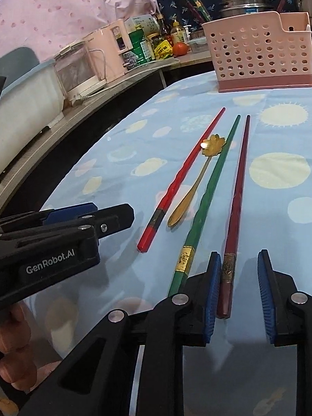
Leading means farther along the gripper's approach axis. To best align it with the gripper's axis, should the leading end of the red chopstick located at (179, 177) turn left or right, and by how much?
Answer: turn it 14 degrees left
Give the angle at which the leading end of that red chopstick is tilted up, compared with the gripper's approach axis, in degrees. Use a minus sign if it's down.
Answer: 35
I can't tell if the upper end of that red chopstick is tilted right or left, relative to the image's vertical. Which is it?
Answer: right
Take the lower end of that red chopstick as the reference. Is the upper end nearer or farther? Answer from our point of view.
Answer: farther
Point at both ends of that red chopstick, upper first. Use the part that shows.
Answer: (224, 107) and (140, 251)
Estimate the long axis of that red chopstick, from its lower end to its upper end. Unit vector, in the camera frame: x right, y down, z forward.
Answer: [0.43, -0.75, 0.50]
